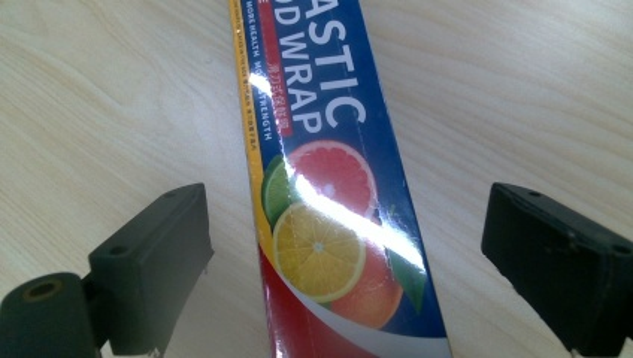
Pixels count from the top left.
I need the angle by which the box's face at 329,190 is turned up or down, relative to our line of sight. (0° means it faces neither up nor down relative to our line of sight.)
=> up by 13°
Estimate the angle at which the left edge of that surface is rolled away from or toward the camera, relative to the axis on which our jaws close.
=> away from the camera by 2°
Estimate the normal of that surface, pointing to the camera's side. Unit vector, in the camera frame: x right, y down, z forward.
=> [-0.02, -0.26, -0.97]
